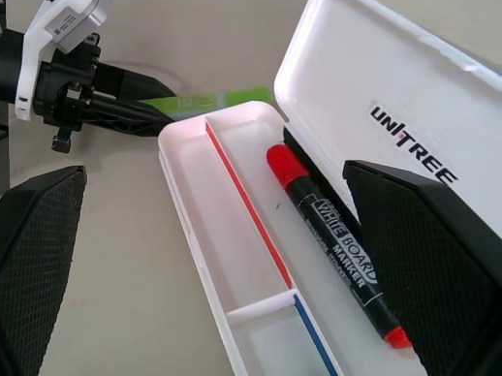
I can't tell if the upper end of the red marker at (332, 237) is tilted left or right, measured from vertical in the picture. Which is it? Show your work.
Ends: upper (273, 146); lower (404, 349)
Result: Left

